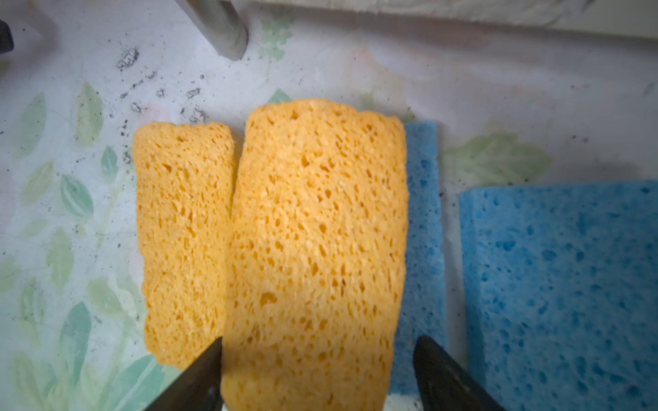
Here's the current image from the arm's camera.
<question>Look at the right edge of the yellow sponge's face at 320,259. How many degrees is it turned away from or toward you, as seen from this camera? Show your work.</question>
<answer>Normal (right, down, forward): x=-0.12, y=-0.13, z=-0.98
Result: Toward by 9°.</answer>
